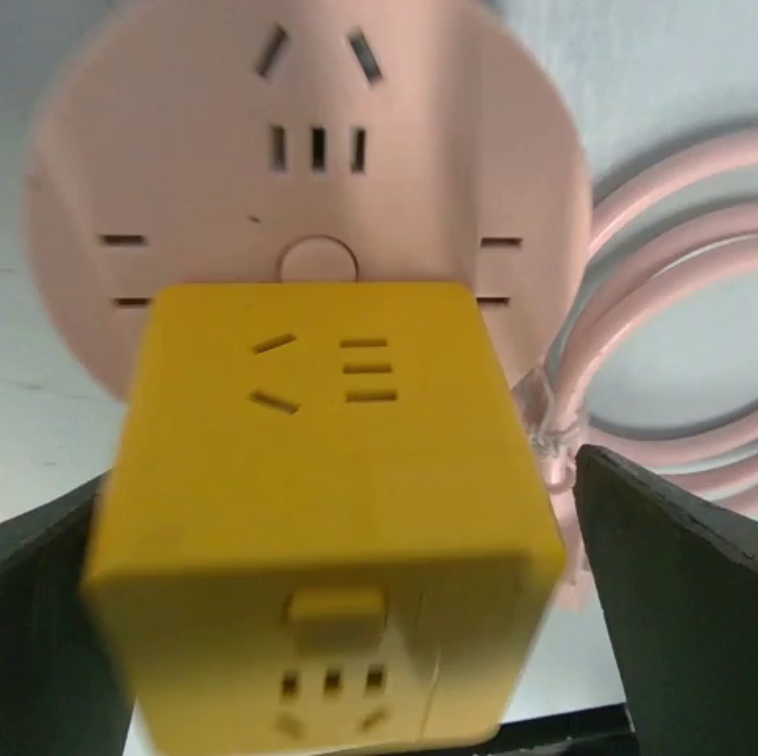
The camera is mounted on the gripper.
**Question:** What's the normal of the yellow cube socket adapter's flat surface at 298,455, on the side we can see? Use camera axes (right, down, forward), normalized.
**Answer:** x=0.05, y=-0.73, z=-0.68

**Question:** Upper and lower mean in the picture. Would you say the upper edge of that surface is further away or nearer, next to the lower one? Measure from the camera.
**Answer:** further away

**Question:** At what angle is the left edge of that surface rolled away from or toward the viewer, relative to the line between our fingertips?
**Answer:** toward the viewer by 3 deg

